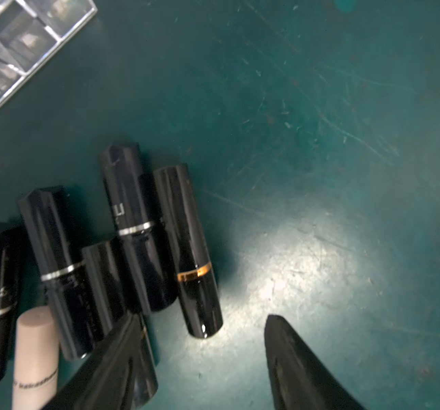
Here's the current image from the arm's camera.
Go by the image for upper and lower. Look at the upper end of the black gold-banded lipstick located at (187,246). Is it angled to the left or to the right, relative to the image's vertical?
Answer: Left
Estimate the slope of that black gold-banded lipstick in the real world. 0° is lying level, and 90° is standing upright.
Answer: 2°
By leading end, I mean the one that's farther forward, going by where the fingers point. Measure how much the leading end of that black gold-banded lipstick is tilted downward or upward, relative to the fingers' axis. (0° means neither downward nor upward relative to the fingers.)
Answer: Up by 66°
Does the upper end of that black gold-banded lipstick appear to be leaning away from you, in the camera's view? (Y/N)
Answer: N
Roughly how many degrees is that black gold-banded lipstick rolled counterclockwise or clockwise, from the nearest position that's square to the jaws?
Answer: CCW by 14°
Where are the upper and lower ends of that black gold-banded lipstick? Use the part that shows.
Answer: (168,166) and (208,337)
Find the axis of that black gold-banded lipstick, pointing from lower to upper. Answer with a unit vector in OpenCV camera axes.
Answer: x=-0.23, y=-0.97, z=-0.09
